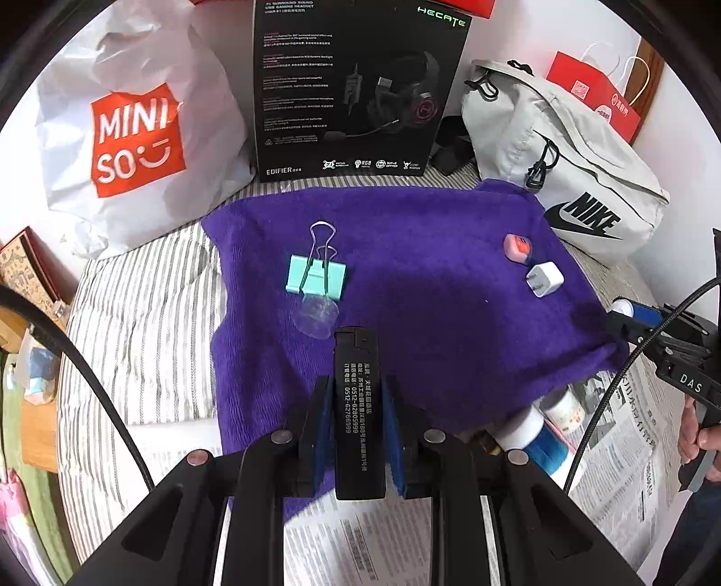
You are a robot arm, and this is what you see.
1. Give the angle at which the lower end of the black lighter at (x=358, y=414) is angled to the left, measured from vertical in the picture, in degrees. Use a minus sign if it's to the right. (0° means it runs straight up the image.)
0
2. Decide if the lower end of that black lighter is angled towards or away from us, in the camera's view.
Towards.
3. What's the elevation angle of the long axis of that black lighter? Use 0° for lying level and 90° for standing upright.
2 degrees.
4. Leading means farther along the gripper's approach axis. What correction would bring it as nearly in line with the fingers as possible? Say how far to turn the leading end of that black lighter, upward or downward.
Turn it down by 43 degrees.
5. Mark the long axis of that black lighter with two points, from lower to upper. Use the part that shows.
(x=358, y=500) and (x=358, y=326)
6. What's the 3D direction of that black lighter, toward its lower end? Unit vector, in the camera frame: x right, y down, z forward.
(0.01, 0.81, -0.59)
